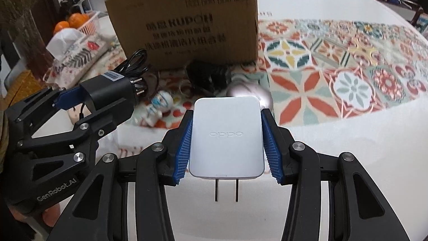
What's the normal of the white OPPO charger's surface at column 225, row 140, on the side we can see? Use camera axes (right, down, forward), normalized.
(-0.17, -0.38, -0.91)
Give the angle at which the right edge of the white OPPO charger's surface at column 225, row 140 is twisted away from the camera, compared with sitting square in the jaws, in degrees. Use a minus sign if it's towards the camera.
-6
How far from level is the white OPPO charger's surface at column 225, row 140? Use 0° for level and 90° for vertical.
9°
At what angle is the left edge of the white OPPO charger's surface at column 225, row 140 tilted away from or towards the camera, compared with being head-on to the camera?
6° away
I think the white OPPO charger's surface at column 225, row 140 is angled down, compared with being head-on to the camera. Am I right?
No
